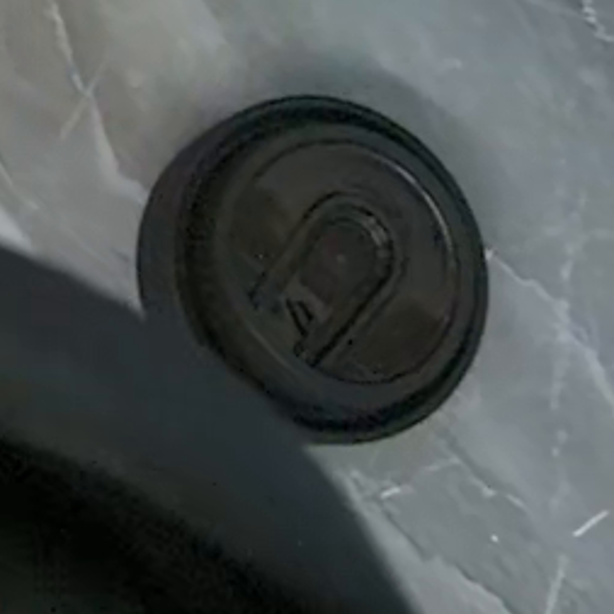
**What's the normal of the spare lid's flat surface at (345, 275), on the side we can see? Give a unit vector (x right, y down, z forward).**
x=0.35, y=-0.08, z=-0.93

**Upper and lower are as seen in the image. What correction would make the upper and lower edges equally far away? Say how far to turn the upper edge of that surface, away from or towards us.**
turn it towards us by 6 degrees

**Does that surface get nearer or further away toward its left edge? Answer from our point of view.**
nearer

